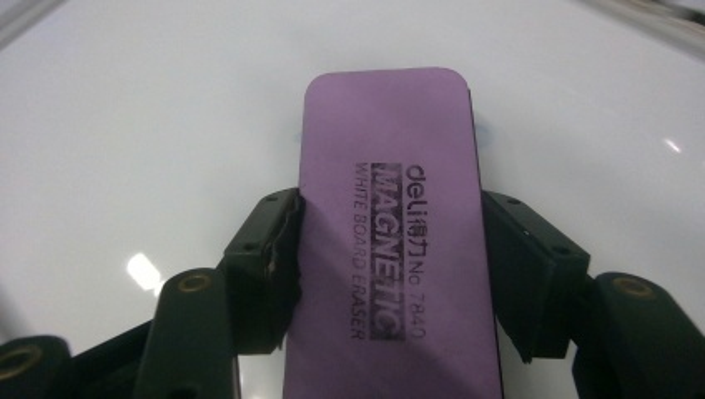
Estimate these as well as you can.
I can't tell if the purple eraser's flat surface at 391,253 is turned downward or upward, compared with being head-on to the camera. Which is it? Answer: Upward.
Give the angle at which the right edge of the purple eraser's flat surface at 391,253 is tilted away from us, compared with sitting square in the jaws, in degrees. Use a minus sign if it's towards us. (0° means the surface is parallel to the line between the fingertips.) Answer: -7
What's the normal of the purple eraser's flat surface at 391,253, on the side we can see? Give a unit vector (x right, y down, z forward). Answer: x=-0.11, y=-0.33, z=-0.94
